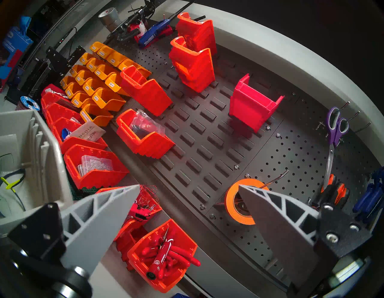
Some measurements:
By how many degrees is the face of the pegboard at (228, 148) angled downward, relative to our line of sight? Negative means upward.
-12
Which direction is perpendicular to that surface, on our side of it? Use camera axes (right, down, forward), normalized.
[-0.20, -0.21, -0.96]
